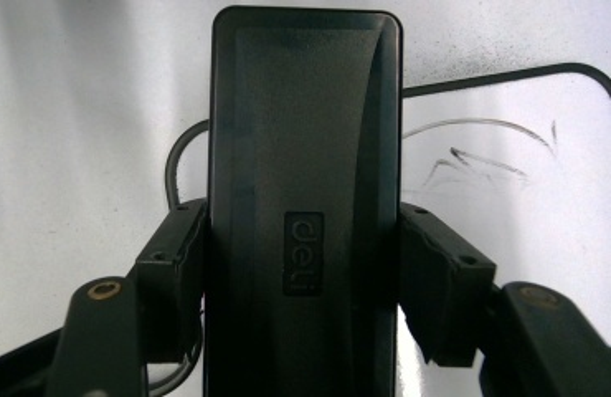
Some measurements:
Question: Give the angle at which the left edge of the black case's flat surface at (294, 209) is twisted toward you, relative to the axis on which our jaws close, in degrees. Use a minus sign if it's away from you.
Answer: -1

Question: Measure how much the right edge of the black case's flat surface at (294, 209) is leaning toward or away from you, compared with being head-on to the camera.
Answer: 5 degrees away from me

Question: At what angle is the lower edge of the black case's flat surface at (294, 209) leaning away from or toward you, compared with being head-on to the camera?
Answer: 0 degrees

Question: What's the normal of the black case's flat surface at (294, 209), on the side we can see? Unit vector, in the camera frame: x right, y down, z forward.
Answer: (0.12, -0.03, -0.99)

